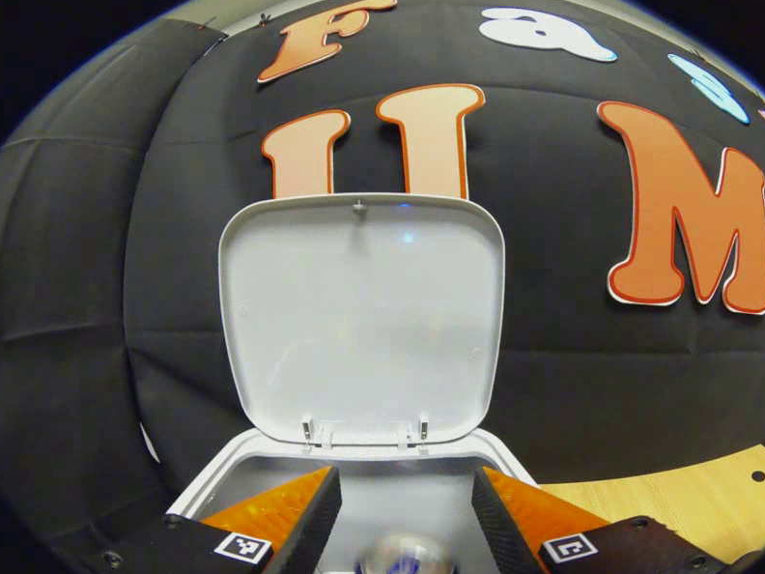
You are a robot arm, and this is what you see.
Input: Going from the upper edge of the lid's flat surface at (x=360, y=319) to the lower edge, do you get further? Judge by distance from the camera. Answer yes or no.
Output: yes
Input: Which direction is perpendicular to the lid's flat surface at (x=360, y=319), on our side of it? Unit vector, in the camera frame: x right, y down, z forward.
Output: (0.02, 0.11, -0.99)
